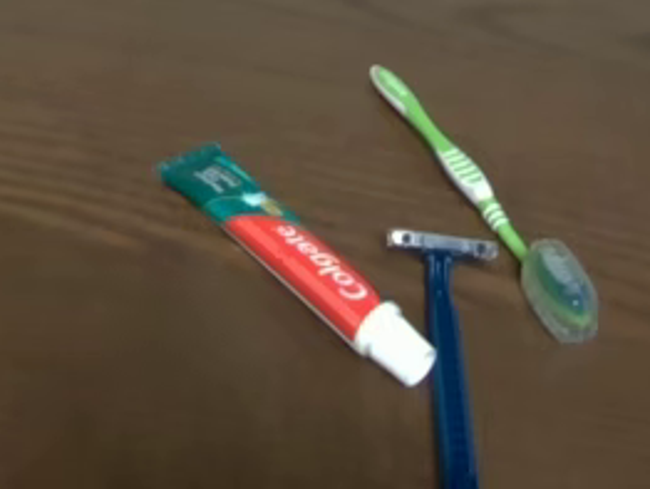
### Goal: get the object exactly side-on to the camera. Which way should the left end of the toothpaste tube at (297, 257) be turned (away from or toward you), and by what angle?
turn it 33° toward me

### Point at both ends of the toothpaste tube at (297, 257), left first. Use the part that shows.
(178, 147) and (425, 375)

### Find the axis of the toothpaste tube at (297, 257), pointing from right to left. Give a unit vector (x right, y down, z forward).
x=-0.65, y=-0.55, z=0.52

